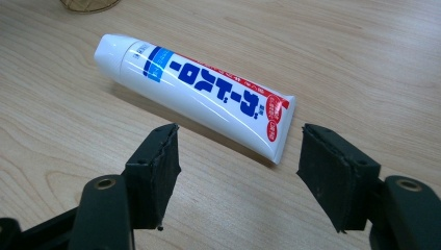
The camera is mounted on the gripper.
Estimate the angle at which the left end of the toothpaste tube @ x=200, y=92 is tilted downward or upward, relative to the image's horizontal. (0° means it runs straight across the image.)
up by 24°
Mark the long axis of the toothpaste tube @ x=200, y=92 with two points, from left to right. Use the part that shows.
x=96, y=47 and x=293, y=133
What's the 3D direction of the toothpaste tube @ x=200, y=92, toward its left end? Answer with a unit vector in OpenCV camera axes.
x=-0.91, y=-0.41, z=0.06
